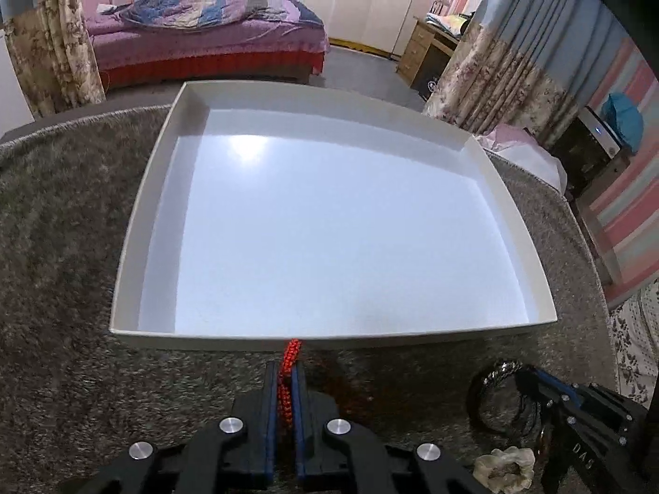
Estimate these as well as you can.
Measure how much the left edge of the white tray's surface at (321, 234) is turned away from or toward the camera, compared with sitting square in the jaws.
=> Toward by 8°.
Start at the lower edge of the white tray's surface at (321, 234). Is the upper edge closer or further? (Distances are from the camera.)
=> Further.
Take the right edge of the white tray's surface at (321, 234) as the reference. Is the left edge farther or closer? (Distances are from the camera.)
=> Closer.
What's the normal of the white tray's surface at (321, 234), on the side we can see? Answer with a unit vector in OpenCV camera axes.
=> (0.28, -0.52, -0.81)
